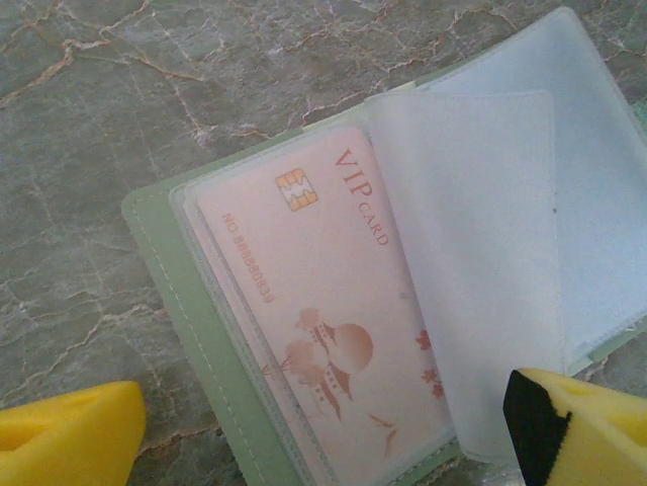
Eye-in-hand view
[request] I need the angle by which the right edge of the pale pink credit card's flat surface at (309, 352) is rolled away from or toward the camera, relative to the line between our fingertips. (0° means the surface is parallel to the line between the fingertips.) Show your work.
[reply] Normal (right, down, forward): x=0.04, y=-0.09, z=-0.99
Line between the fingertips: x=1.00, y=-0.02, z=-0.01
Result: Away by 3 deg.
